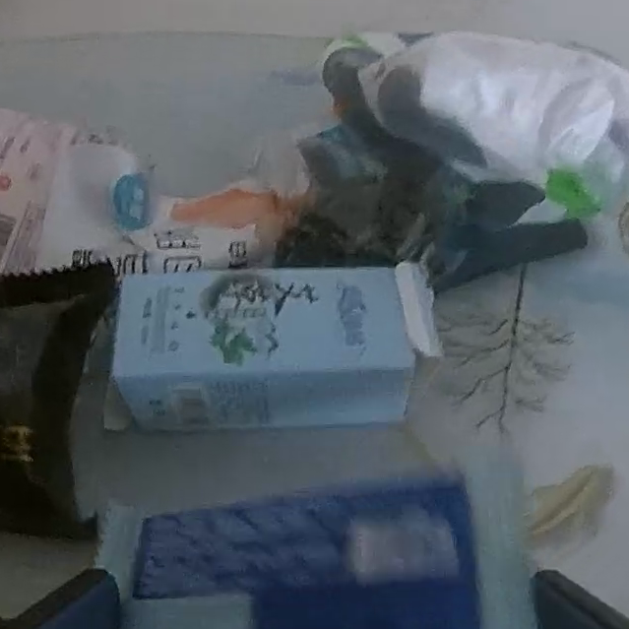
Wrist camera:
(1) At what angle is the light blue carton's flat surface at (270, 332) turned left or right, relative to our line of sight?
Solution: 4 deg left
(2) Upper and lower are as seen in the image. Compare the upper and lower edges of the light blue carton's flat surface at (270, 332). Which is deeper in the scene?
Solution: The upper edge
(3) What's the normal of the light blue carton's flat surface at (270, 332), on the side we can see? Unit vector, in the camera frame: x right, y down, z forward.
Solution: x=0.00, y=-0.56, z=-0.83
